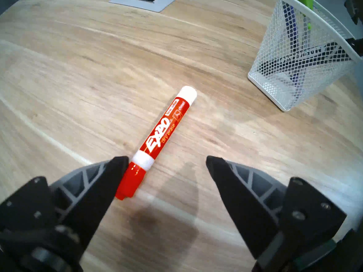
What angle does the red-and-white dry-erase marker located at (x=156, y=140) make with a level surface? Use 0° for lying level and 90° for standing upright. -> 4°
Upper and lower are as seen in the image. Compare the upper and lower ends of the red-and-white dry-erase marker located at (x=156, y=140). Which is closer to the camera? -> Lower
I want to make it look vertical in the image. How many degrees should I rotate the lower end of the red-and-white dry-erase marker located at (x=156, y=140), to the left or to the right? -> Turn it right by 33°
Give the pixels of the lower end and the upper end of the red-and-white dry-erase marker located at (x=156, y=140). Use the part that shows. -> (x=118, y=198) and (x=191, y=87)
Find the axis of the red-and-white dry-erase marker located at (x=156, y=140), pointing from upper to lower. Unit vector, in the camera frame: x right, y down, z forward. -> (-0.48, 0.81, -0.32)
